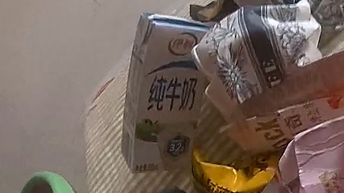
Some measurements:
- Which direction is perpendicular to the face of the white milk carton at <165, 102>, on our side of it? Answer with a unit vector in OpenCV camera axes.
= x=0.35, y=0.36, z=-0.87
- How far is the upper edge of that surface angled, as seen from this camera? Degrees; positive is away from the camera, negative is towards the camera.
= -23
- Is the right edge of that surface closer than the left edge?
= no
